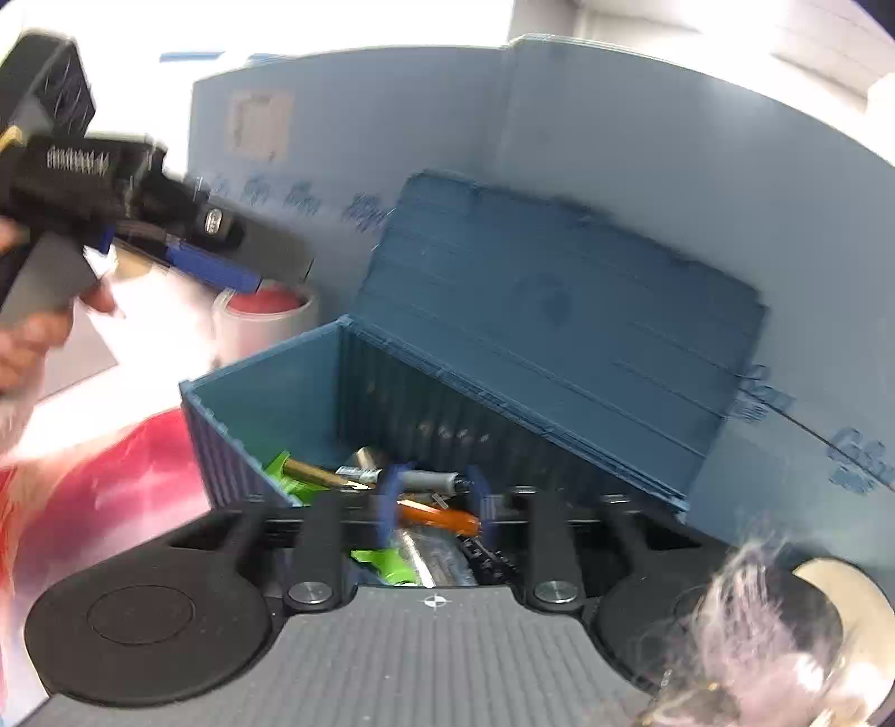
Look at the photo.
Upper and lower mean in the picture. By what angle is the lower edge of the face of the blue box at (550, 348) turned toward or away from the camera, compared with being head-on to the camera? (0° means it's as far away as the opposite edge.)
6 degrees toward.
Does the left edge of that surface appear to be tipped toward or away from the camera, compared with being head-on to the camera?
Away.
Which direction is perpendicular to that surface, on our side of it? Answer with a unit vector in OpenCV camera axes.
(-0.48, -0.07, -0.87)
